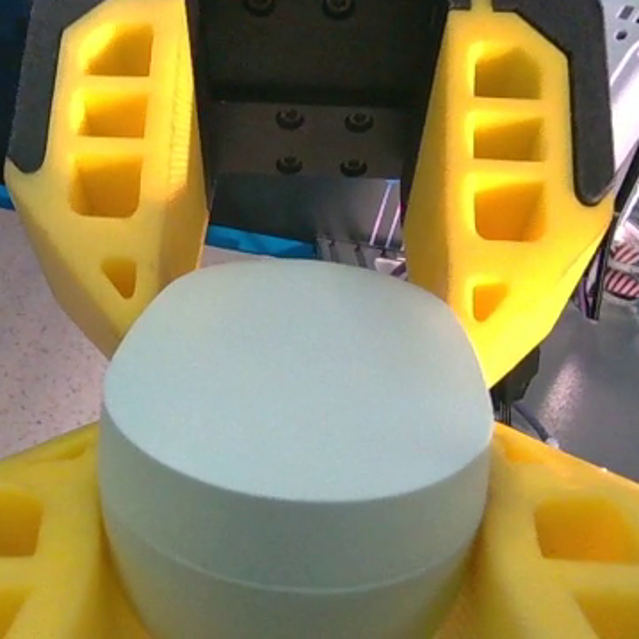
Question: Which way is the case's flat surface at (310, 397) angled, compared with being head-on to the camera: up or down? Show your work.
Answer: Normal (right, down, forward): [0.09, -0.85, -0.51]
Result: up

